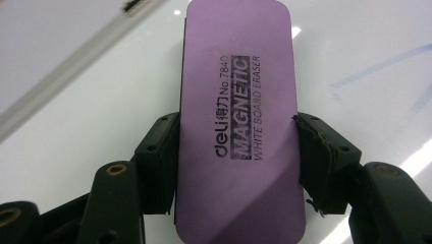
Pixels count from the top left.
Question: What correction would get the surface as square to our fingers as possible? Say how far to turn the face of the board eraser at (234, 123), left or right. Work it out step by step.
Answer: Normal (right, down, forward): [0.04, -0.21, -0.98]
Fingers: [0.00, -0.32, 0.95]
Result: Turn it 3 deg left.

